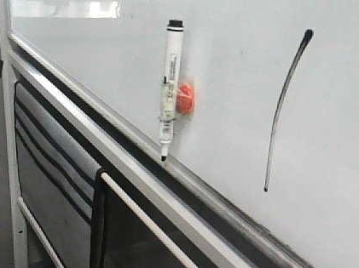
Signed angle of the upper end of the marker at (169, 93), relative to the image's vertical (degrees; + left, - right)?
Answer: -5
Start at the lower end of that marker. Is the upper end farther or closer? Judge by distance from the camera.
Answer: closer
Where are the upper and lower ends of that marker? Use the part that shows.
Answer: (175, 19) and (163, 161)
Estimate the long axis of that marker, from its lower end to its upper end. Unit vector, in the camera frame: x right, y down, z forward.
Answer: (0.10, -0.93, -0.36)
